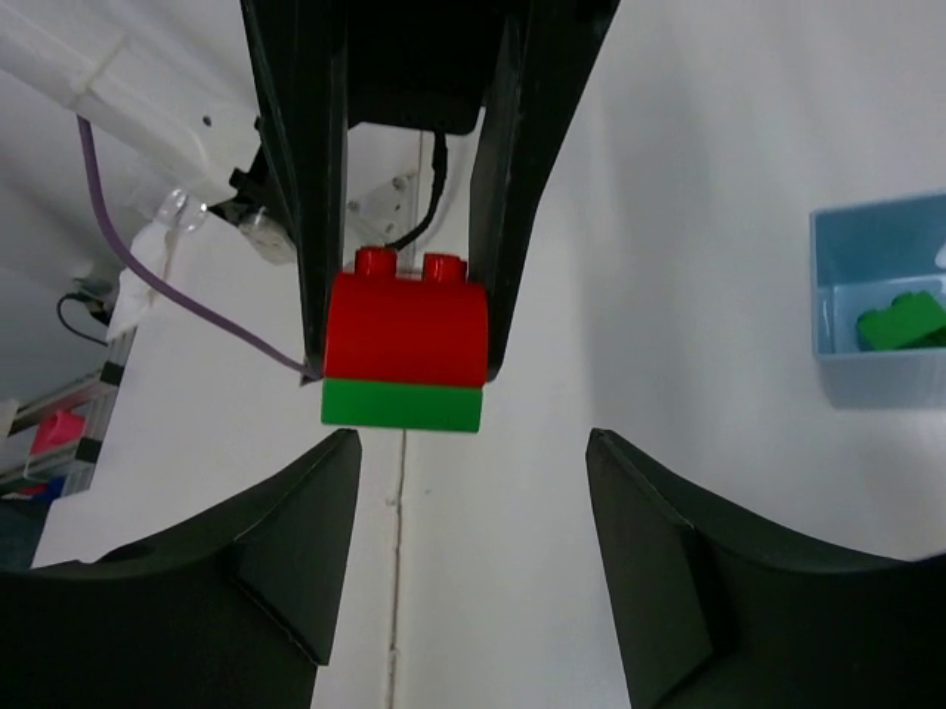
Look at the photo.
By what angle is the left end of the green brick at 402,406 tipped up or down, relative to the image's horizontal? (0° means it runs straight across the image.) 4° up.
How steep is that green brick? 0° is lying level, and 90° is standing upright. 45°.
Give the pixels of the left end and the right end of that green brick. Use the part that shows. 321,400 and 481,412
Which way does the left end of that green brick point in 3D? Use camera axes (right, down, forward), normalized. [-0.98, -0.09, -0.16]
